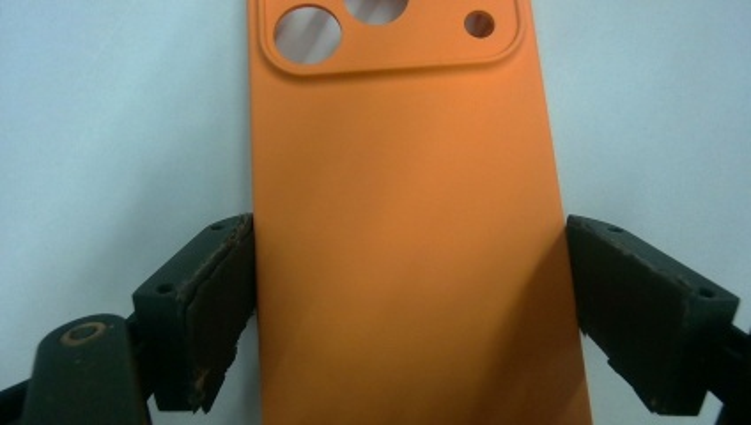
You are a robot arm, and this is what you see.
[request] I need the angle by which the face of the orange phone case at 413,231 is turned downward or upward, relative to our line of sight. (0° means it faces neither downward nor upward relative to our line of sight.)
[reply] 5° up
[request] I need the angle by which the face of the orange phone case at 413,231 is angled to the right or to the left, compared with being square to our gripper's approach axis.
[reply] 1° right
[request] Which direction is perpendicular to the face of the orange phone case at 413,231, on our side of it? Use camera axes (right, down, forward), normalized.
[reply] x=0.02, y=-0.14, z=-0.99
